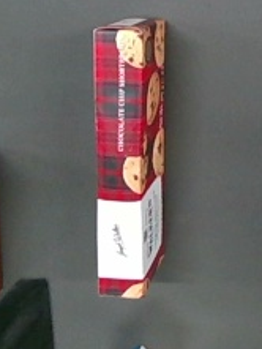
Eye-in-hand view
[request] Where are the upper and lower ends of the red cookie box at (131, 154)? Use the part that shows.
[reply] (131, 18) and (131, 297)
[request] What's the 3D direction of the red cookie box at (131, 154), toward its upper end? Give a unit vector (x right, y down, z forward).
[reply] (-0.01, -0.96, -0.27)
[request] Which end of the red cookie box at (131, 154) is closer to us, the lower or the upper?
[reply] upper
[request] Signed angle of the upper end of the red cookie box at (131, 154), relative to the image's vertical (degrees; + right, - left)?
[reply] 0
